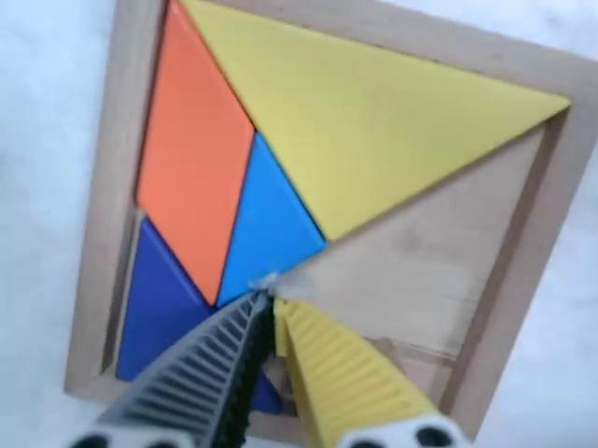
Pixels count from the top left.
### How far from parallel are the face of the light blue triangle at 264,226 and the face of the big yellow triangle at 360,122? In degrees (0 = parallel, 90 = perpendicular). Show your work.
Normal (right, down, forward): [-0.04, 0.24, -0.97]
Other normal: [0.00, 0.19, -0.98]
Result: 4°

